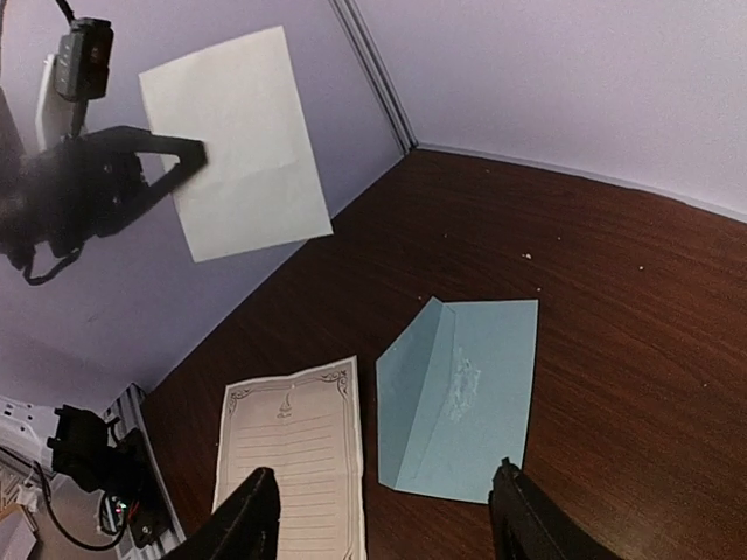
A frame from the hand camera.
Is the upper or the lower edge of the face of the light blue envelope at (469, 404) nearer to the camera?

Lower.

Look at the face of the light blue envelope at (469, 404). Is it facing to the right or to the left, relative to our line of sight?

Left.

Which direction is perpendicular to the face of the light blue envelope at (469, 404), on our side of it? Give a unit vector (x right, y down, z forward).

x=-0.39, y=-0.67, z=-0.63

